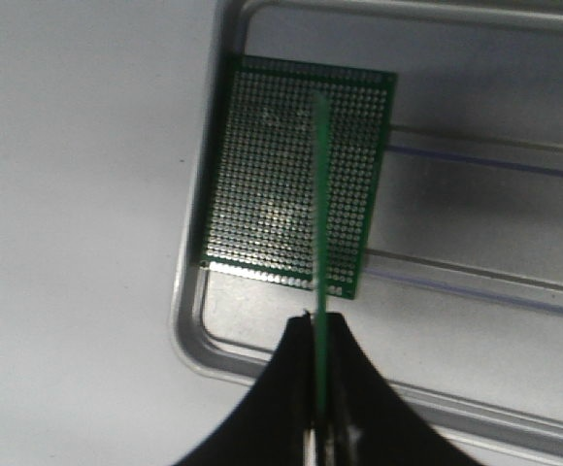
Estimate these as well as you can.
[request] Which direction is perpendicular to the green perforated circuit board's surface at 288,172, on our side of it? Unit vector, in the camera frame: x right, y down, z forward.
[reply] [-0.25, 0.08, -0.96]
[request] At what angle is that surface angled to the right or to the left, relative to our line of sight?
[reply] 14° to the left
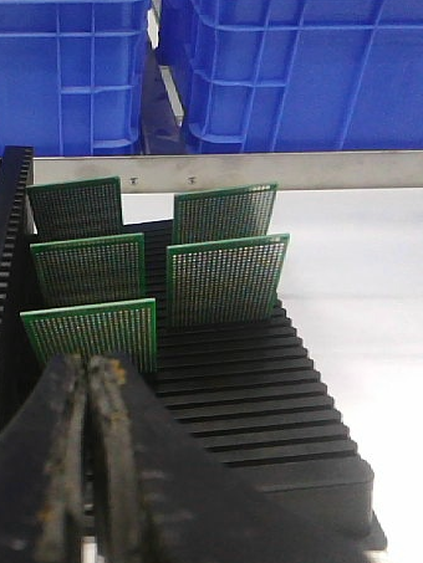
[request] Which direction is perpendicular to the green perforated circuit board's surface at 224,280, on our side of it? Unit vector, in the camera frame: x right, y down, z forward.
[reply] [0.22, 0.79, -0.58]
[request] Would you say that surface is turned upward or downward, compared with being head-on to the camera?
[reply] downward
